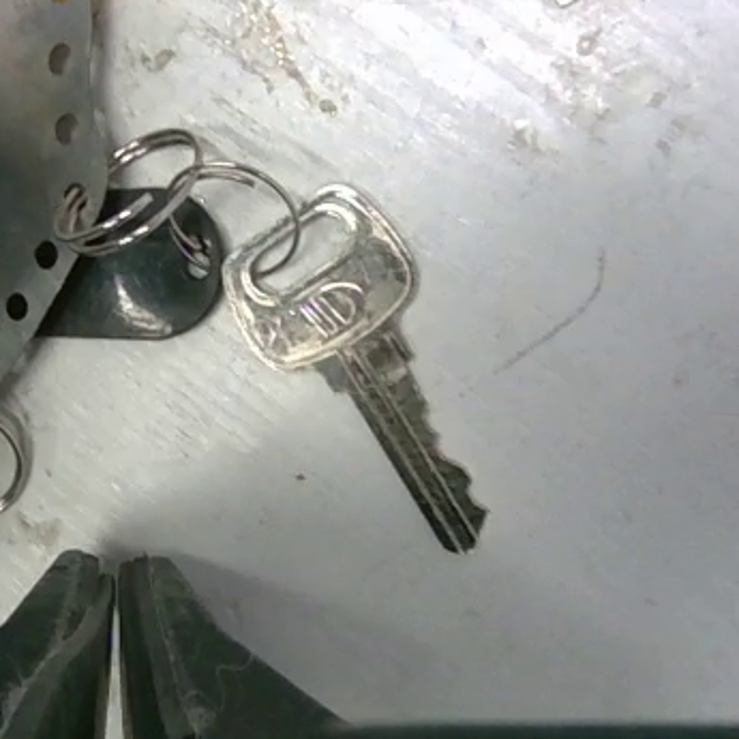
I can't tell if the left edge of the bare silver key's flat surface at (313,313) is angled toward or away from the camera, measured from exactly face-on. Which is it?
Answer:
away from the camera
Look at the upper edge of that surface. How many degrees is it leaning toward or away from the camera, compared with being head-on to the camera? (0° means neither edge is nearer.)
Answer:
toward the camera by 2 degrees
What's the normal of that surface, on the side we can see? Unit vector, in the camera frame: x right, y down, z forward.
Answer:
x=-0.19, y=0.08, z=-0.98
